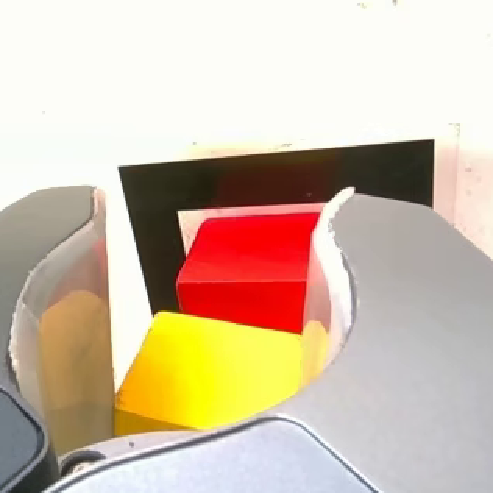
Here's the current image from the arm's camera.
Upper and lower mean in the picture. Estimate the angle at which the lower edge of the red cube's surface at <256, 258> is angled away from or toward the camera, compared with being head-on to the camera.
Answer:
59° toward
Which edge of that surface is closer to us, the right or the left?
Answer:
right
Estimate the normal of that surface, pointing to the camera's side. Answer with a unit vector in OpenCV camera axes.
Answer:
[-0.09, -0.87, -0.49]
